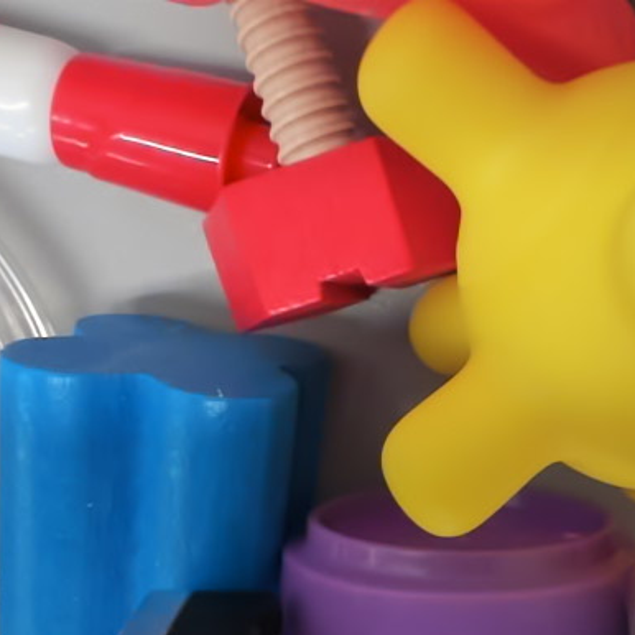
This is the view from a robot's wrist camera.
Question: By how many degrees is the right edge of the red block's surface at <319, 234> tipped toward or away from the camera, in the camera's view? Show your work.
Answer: Normal (right, down, forward): x=-0.31, y=0.03, z=-0.95
Result: 18° toward.

